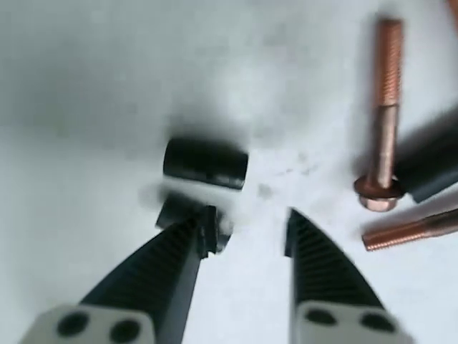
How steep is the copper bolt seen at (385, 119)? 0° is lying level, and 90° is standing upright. 5°.
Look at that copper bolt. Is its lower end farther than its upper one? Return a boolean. True
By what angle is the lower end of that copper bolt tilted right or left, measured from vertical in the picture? Left by 4°.
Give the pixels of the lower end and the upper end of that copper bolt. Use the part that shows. (378, 211) and (392, 18)
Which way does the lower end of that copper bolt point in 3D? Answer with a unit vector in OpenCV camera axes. (0.11, 0.92, 0.39)
